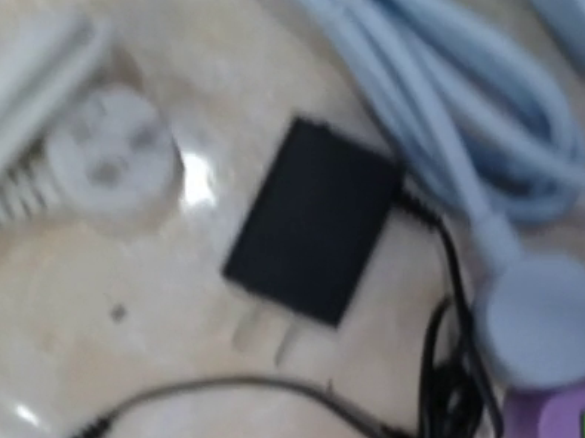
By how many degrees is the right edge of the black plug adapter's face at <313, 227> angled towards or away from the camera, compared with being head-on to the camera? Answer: 8 degrees away
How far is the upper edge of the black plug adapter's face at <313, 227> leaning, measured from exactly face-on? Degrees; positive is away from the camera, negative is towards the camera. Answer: 5
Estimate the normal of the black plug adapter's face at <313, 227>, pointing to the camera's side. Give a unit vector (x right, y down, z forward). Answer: [0.11, -0.10, -0.99]
